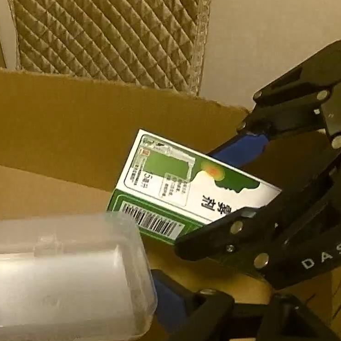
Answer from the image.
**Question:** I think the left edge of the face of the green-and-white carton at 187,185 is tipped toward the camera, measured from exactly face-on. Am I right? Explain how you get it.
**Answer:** Normal (right, down, forward): x=0.31, y=-0.65, z=-0.69
Result: yep

